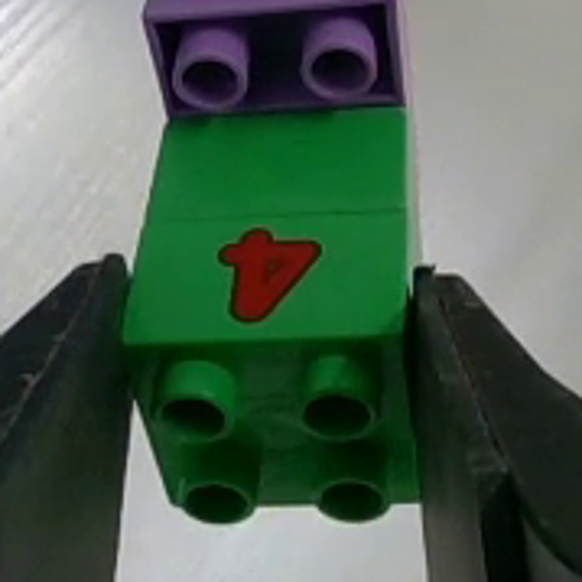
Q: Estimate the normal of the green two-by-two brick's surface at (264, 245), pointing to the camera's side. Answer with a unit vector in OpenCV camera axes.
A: [-0.11, -0.68, -0.73]
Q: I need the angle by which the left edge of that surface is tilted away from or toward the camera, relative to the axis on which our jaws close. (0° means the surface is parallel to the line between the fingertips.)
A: 5 degrees away from the camera
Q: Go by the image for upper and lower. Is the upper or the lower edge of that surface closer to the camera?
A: The lower edge
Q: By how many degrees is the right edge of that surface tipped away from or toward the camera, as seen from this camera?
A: 10 degrees toward the camera
